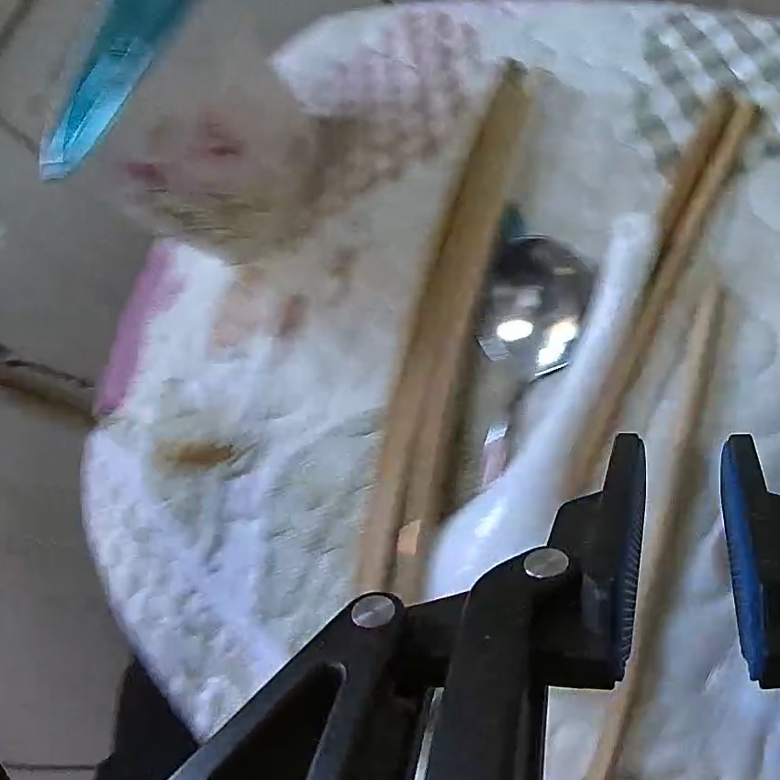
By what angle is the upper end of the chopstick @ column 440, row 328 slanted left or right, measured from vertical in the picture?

Right by 14°.

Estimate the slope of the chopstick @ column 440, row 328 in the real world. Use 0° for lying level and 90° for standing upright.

1°.

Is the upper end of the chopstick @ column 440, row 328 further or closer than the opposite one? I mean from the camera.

Further.

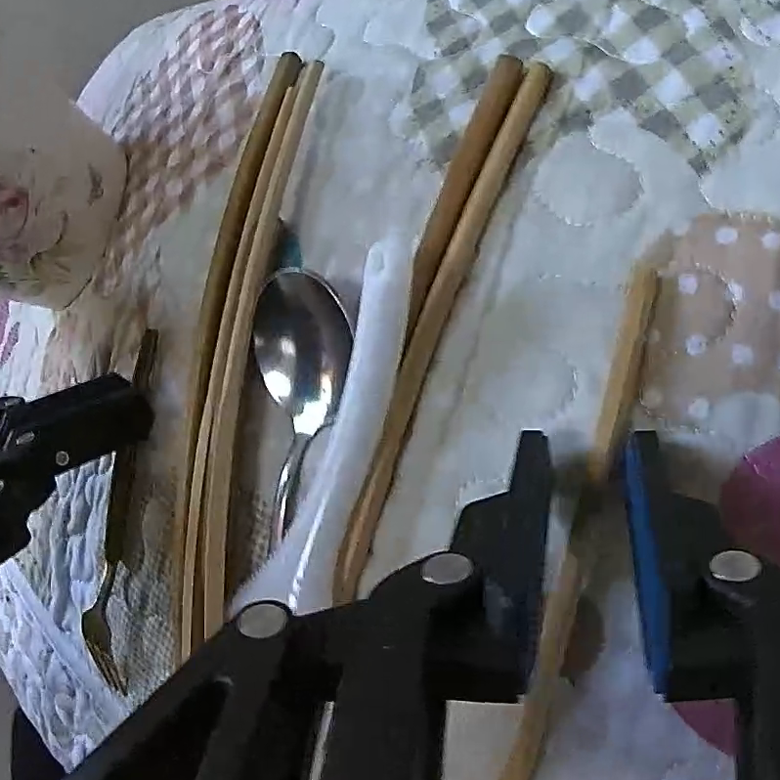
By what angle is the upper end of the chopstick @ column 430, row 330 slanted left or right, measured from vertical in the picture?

Right by 21°.

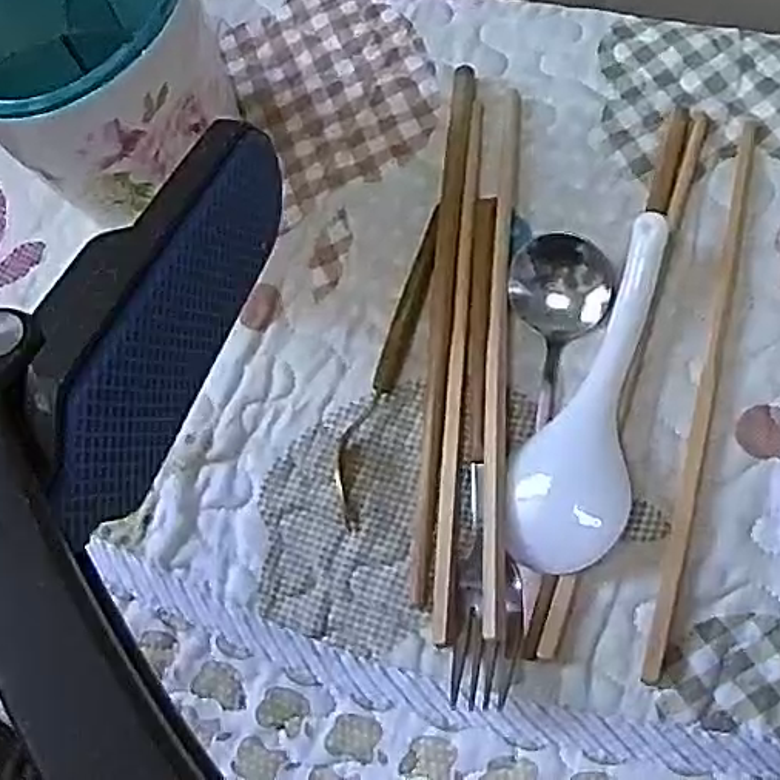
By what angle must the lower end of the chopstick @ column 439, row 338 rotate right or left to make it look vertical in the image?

Turn it right by 5°.

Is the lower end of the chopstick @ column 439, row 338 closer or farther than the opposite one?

Closer.

